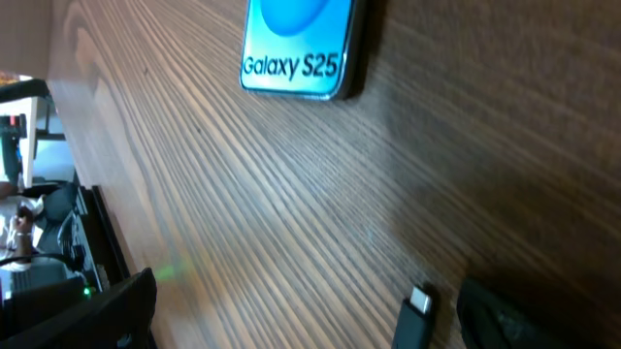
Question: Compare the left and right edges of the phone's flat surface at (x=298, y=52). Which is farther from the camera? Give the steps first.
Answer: Normal (right, down, forward): (-0.61, -0.01, -0.79)
Result: The left edge

